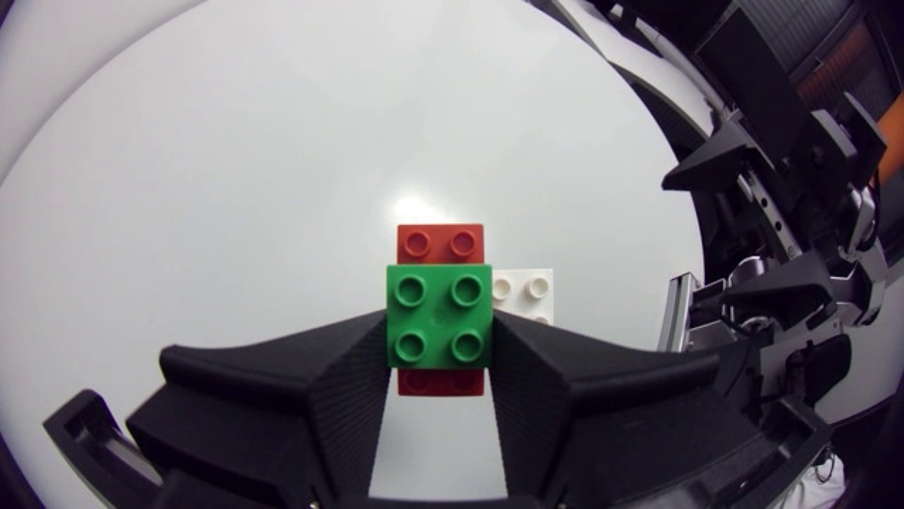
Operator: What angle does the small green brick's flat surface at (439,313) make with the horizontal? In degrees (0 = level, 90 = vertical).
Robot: 21°.
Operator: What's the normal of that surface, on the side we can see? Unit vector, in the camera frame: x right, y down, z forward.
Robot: [0.02, -0.19, -0.98]
